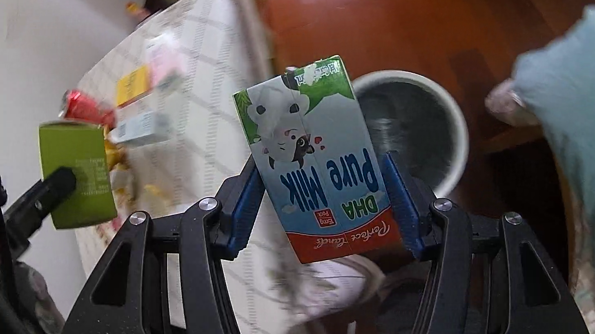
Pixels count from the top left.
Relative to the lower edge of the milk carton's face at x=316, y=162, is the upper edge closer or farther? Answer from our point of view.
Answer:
Closer.
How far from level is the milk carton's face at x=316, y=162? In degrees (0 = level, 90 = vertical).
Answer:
22 deg.
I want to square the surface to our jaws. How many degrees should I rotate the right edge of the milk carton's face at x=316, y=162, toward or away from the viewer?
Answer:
Turn it away from the viewer by 4 deg.
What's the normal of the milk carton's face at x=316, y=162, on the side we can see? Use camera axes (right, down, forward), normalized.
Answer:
[-0.17, 0.30, -0.94]
